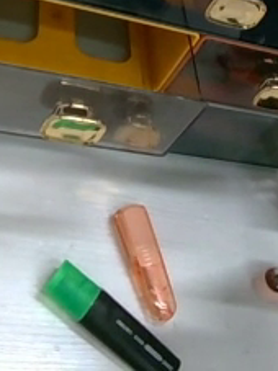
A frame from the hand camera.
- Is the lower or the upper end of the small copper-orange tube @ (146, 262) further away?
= the upper end
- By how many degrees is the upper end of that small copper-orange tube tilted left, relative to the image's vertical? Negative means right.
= 18
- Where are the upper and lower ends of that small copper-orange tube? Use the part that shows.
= (127, 206) and (165, 321)
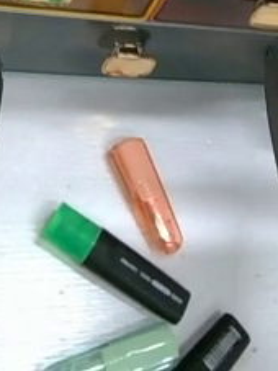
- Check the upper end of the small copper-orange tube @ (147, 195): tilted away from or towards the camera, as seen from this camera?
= away from the camera
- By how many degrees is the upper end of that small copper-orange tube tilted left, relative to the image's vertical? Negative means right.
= 23
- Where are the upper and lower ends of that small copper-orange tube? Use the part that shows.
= (123, 140) and (171, 253)
